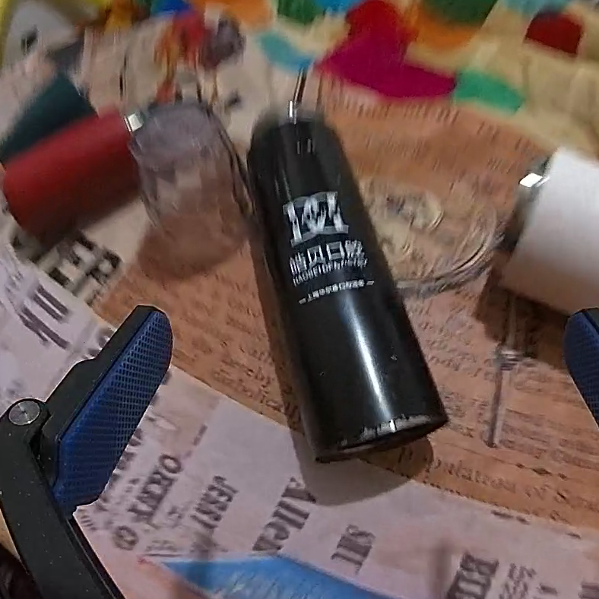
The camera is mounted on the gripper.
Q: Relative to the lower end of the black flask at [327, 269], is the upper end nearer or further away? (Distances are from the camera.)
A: further away
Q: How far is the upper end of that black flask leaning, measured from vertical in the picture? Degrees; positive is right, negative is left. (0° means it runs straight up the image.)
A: -17
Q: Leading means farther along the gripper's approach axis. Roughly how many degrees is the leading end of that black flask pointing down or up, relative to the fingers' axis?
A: 34° up
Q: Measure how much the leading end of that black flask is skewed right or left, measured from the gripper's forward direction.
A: 21° left
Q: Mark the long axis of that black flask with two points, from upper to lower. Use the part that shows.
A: [273, 86] and [387, 448]
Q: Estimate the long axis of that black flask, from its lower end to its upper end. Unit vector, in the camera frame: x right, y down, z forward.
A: [-0.23, -0.86, 0.46]
